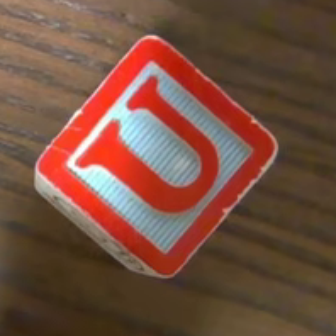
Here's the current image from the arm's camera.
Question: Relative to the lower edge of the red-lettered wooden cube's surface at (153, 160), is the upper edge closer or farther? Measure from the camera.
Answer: farther

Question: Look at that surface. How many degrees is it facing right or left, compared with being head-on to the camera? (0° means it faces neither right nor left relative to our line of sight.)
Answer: 13 deg right

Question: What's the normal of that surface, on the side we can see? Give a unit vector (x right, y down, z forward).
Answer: [0.24, -0.14, -0.96]

